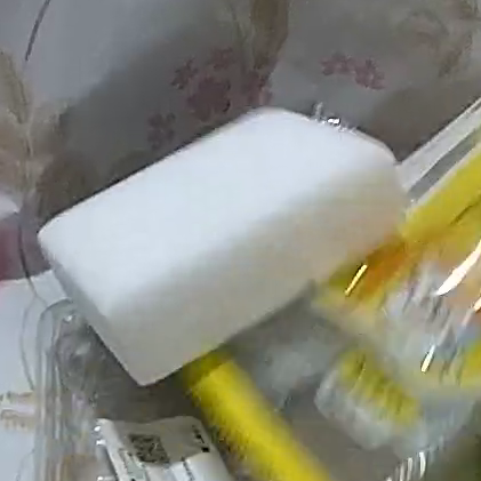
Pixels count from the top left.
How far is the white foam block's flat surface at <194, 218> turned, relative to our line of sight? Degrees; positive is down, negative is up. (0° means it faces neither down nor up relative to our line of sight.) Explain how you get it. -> Normal (right, down, forward): x=-0.20, y=-0.73, z=-0.65
Result: -51
